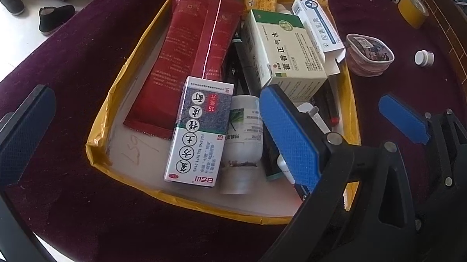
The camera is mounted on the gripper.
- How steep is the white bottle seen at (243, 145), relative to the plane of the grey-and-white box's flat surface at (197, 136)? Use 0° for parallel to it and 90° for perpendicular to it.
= 4°
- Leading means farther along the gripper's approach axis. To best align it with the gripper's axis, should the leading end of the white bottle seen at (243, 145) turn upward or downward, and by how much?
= turn it 43° downward
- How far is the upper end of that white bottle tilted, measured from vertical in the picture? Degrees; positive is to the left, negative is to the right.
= -8
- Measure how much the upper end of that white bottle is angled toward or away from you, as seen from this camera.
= 4° away from me
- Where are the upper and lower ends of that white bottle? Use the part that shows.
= (248, 95) and (235, 195)
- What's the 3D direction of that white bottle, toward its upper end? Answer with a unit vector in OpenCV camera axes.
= (0.10, -0.99, 0.13)
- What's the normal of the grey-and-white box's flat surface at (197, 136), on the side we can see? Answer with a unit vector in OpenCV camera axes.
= (0.29, -0.02, -0.96)
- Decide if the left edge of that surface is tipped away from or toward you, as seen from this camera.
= toward me
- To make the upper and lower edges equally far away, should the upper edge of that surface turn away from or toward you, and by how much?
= 0°
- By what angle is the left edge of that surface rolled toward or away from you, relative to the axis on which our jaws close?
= 2° away from me
